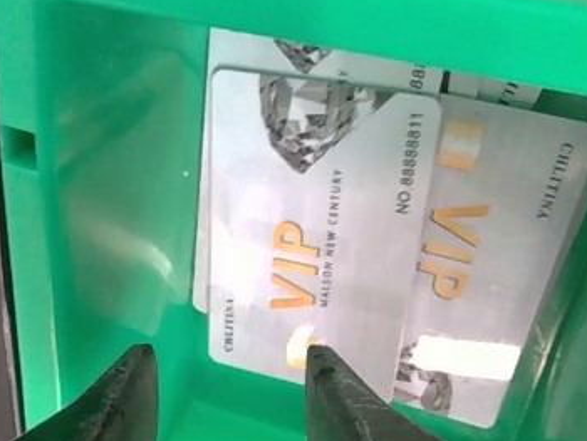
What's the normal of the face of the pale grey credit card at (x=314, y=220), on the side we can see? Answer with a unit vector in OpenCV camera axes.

[-0.28, 0.42, -0.86]

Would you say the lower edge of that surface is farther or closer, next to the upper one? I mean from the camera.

Farther

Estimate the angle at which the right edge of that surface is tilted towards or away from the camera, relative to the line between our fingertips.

21° towards

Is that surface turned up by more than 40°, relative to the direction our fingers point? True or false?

False

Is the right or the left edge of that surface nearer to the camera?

Right

